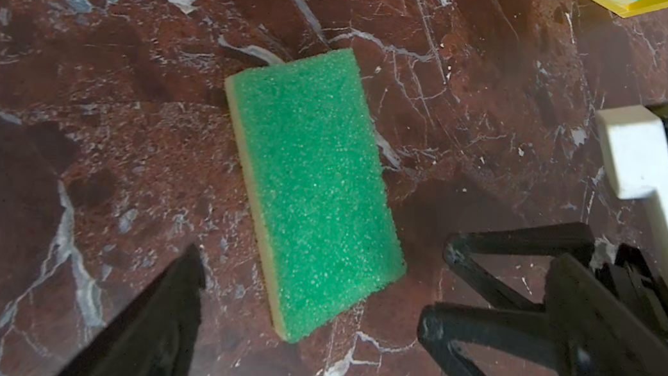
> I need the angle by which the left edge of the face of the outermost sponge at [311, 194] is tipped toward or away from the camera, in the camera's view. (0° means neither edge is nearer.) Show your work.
Normal (right, down, forward): (0.48, 0.07, -0.88)
Result: Toward the camera by 26 degrees.
